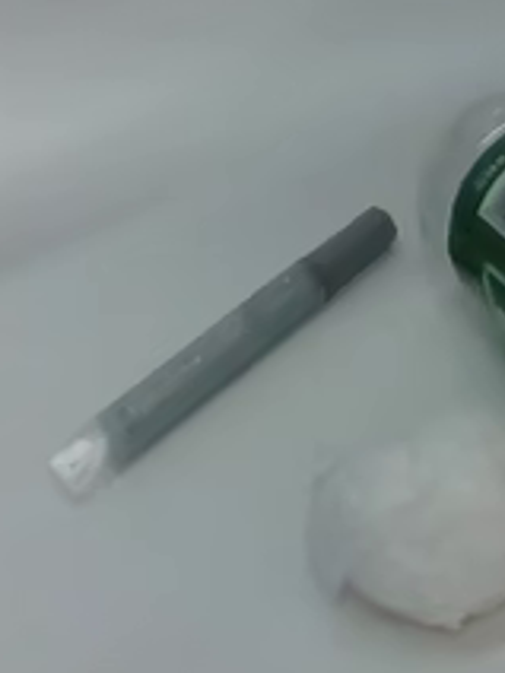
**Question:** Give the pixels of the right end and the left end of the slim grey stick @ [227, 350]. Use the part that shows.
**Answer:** [390, 218] and [60, 485]

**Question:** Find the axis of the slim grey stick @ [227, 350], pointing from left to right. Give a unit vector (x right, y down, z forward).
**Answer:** [0.70, -0.57, 0.43]

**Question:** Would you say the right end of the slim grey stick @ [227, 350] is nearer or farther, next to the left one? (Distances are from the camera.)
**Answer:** Farther.

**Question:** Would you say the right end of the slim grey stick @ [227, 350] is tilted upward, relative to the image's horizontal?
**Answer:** Yep.

